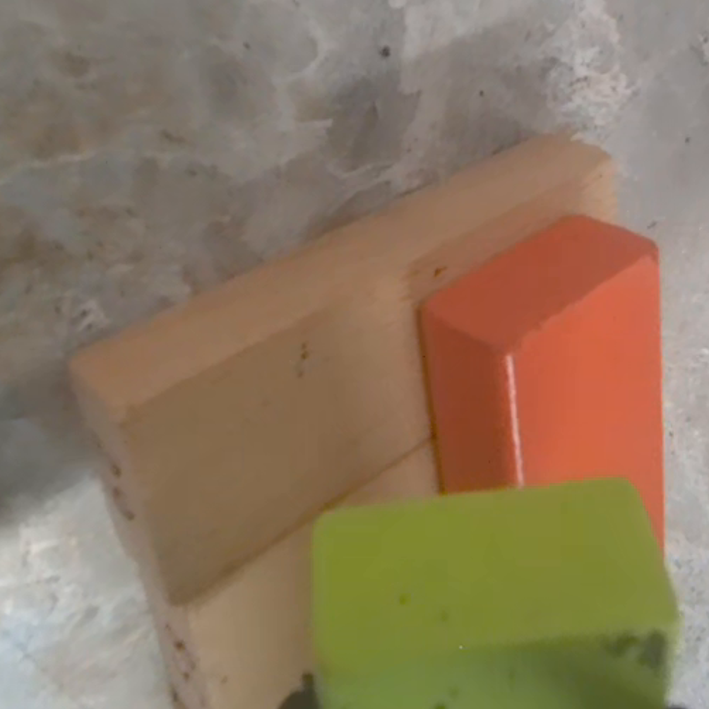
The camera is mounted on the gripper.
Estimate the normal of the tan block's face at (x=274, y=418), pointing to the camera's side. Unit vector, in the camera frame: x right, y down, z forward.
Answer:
(0.59, 0.36, -0.73)
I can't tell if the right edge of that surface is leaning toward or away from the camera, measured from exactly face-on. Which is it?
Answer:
away from the camera
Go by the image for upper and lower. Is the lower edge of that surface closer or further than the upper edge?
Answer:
further
